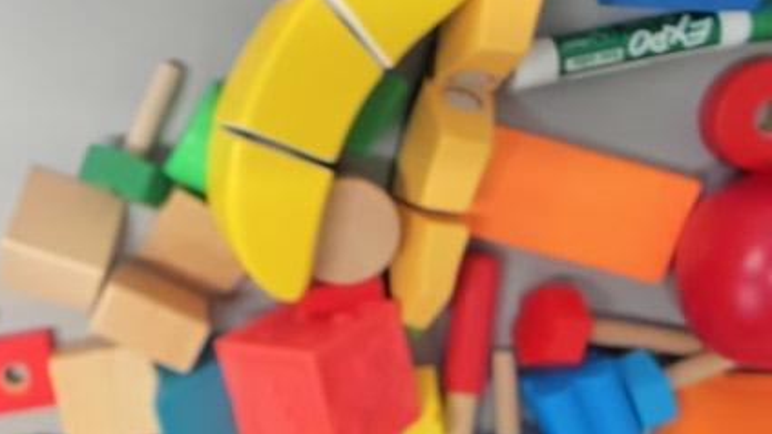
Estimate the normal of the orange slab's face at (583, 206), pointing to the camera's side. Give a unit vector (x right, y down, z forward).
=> [0.23, 0.21, -0.95]
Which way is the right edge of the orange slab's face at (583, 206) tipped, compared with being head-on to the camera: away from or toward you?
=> away
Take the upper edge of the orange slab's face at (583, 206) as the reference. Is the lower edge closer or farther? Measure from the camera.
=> farther
